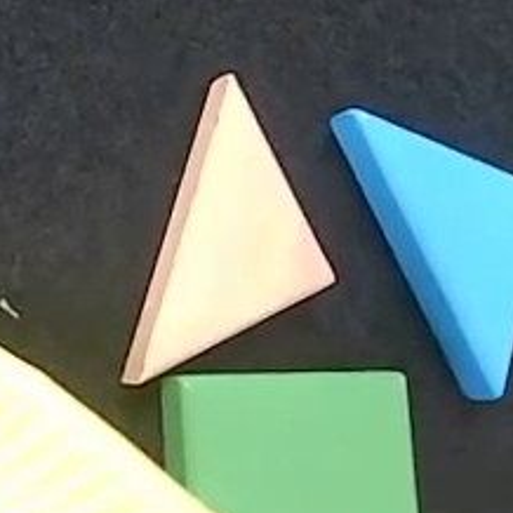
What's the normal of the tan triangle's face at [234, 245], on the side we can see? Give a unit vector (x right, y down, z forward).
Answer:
(0.42, -0.09, -0.91)
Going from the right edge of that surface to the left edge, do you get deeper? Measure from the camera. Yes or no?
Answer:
No.
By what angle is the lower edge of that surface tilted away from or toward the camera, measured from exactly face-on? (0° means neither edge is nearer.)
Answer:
6 degrees toward the camera.
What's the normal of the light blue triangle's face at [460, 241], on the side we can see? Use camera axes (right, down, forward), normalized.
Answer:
(0.38, -0.10, -0.92)
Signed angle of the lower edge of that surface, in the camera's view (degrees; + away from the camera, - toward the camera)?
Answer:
-8
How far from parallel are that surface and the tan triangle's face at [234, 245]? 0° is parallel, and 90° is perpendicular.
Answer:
2 degrees.
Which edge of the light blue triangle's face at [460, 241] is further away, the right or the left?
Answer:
The right edge.
